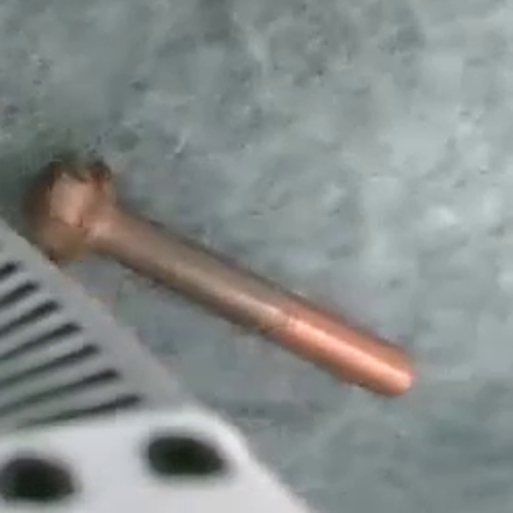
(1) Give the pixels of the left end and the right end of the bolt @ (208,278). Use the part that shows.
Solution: (34,188) and (412,384)
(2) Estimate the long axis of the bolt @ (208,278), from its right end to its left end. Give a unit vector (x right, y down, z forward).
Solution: [-0.81, -0.42, -0.41]
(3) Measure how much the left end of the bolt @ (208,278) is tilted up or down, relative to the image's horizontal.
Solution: 27° up
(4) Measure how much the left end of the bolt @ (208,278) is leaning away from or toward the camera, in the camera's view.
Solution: 23° toward
